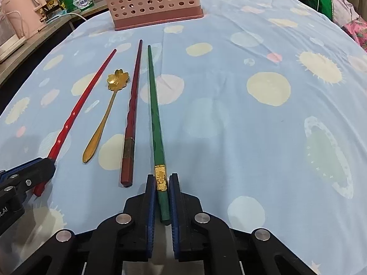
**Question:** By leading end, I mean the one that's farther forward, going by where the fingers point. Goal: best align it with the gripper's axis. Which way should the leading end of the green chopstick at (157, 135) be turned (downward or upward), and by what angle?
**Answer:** Turn it 33° down

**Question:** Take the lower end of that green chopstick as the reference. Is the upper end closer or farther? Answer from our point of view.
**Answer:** Farther

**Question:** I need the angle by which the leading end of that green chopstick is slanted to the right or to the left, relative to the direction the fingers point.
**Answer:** 6° left

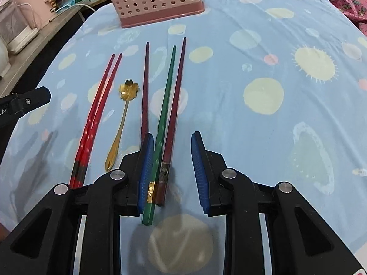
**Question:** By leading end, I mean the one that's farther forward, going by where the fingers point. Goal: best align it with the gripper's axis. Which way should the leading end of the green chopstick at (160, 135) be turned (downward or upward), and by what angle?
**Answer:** Turn it 32° down

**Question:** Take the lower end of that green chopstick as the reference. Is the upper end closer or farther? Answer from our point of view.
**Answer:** Farther

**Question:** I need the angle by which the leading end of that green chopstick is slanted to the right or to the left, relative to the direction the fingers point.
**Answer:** 7° right

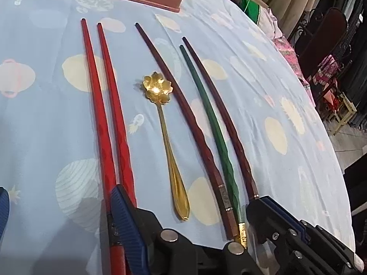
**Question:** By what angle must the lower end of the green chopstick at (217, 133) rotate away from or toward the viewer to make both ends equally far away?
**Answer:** Turn it 33° away from the viewer

